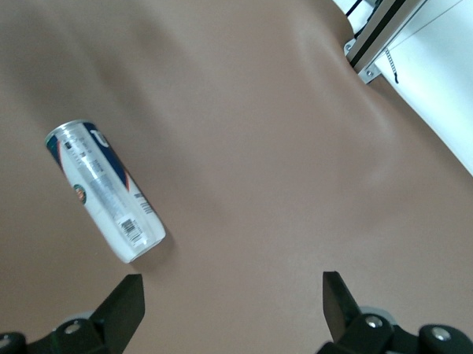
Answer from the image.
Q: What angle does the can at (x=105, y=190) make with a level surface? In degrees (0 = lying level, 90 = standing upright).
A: 0°
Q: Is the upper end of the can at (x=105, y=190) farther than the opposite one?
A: yes
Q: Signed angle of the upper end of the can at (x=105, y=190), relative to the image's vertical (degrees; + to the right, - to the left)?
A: -32
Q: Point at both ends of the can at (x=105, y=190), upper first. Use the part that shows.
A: (x=63, y=124) and (x=144, y=252)
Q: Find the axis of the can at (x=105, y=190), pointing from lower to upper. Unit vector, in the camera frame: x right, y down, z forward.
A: x=-0.57, y=-0.82, z=0.11
